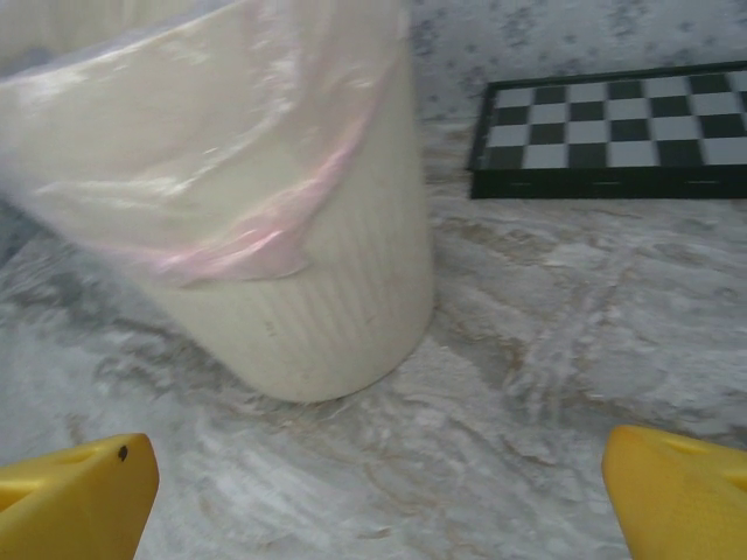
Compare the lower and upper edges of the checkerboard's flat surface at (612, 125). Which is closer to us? the lower edge
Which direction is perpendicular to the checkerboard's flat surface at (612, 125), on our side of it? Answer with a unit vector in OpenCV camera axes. [-0.23, -0.64, -0.74]
